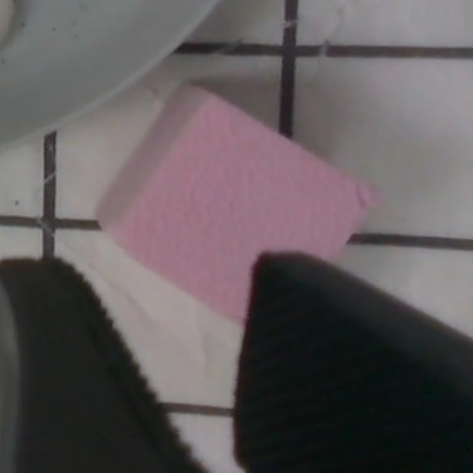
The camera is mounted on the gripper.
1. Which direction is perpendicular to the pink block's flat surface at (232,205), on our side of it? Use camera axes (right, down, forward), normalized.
[0.15, 0.20, -0.97]
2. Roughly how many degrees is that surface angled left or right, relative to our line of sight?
Right by 9 degrees.
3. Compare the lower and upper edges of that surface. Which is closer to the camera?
The upper edge.
